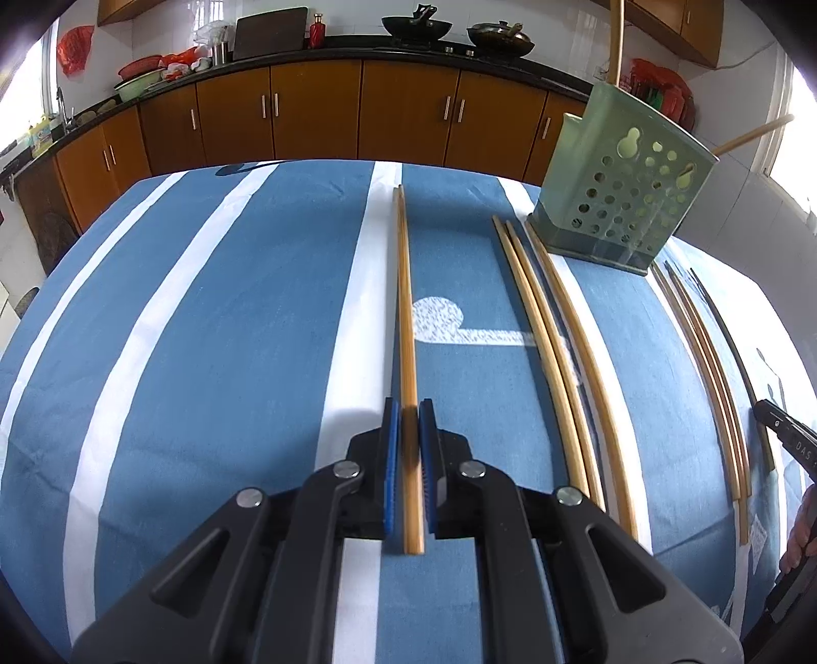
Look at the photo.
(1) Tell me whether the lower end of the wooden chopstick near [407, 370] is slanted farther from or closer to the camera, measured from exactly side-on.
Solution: Closer
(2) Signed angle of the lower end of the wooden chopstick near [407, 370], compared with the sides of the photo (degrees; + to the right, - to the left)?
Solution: 2
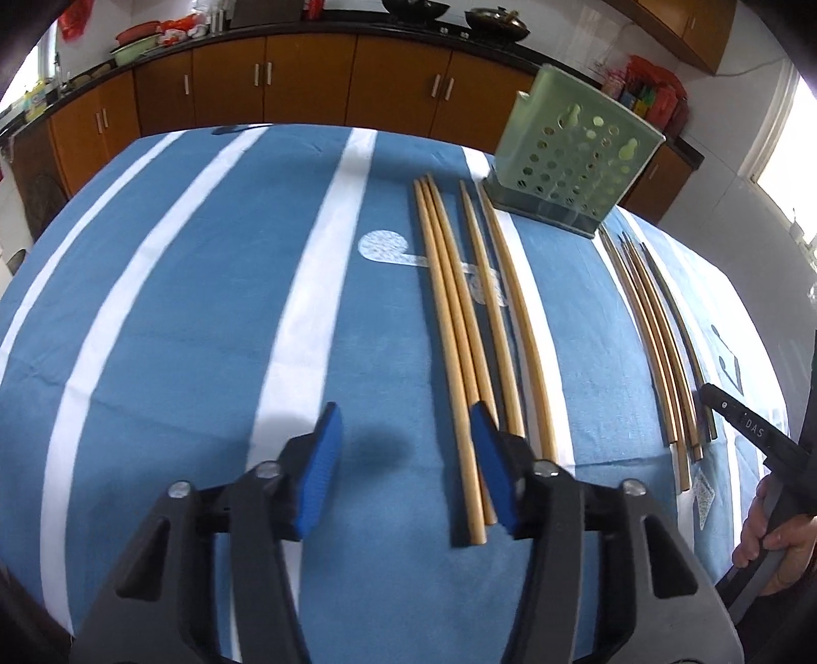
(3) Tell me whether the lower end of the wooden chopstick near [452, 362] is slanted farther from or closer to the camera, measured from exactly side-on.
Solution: Closer
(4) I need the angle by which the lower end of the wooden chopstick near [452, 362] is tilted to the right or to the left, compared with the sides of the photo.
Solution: Right by 10 degrees
